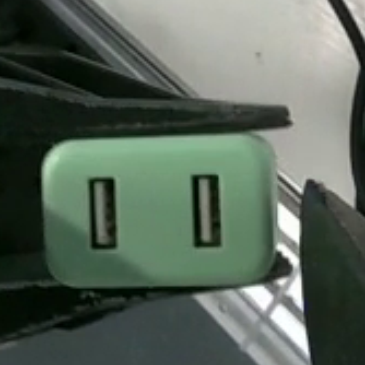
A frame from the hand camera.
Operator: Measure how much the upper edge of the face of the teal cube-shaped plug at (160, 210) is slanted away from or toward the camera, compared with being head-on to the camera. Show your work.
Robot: Normal (right, down, forward): (-0.21, 0.10, -0.97)
Result: Toward by 8 degrees
